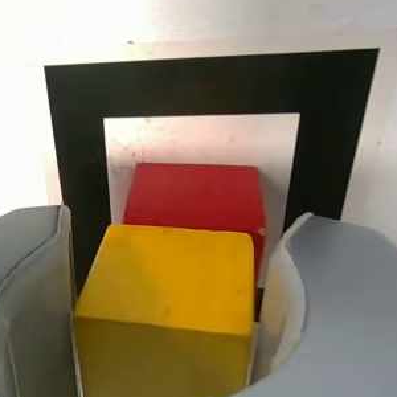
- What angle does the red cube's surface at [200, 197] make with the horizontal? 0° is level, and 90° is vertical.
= 90 deg.
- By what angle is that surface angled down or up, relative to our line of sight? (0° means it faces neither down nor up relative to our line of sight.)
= 60 deg up.
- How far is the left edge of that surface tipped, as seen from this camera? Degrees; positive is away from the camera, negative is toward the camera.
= -4
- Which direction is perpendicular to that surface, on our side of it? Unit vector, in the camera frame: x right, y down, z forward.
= (0.04, -0.86, -0.51)
